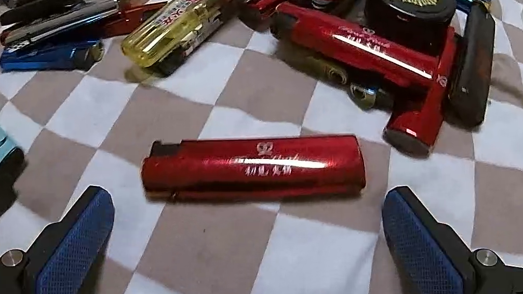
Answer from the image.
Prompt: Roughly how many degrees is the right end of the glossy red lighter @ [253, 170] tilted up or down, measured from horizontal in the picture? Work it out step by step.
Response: Ends: right [364, 164]; left [141, 170]
Result: Up by 2°

